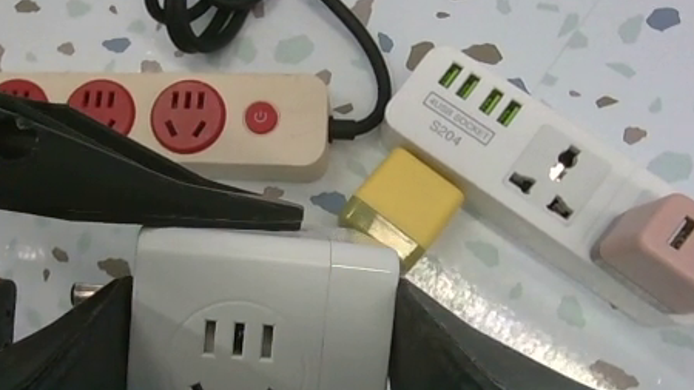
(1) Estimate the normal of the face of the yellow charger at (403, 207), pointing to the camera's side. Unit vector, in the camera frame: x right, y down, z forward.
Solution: [0.02, -0.26, -0.96]
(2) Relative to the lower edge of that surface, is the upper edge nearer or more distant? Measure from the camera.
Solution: More distant.
